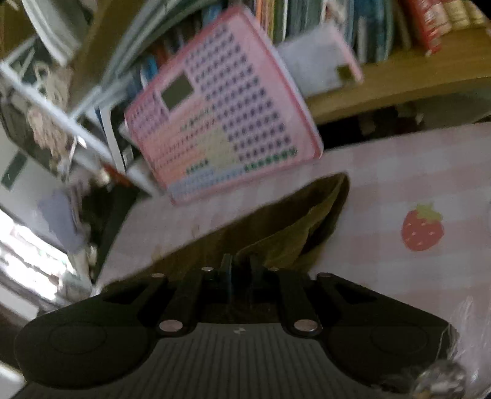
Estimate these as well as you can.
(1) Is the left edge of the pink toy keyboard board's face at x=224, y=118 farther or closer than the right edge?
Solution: farther
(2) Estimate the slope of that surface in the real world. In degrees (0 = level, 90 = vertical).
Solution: 63 degrees
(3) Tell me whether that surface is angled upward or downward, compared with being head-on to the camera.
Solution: downward
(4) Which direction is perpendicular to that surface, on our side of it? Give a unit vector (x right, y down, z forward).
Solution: x=-0.48, y=0.48, z=-0.74
